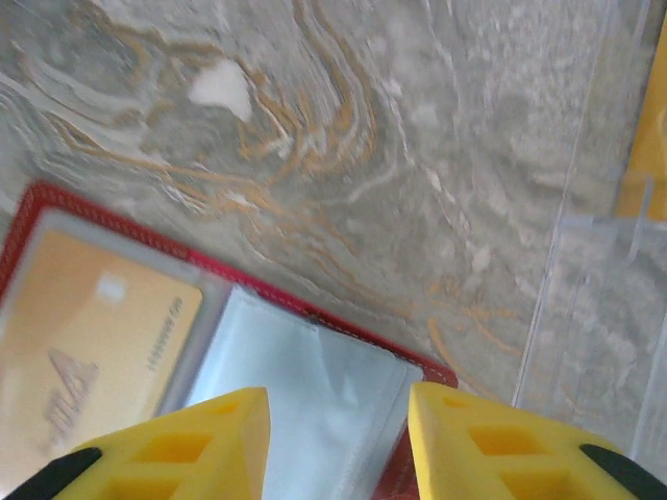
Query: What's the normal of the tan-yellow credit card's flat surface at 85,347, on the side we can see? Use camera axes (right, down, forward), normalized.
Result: x=0.13, y=-0.21, z=-0.97
